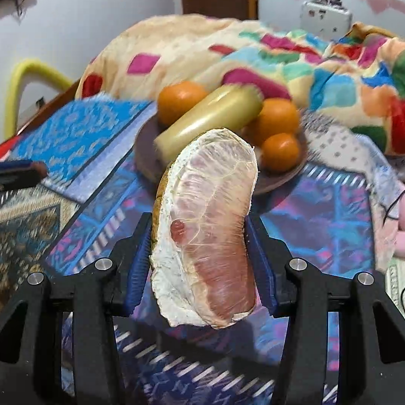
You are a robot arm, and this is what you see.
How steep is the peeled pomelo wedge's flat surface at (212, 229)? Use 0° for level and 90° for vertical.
35 degrees
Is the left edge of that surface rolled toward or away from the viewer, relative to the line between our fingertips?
Toward
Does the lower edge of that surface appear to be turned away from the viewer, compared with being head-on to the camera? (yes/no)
No
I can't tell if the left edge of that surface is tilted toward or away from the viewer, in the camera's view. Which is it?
Toward
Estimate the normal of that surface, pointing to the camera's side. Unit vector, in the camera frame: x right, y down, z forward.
[0.39, -0.24, -0.89]
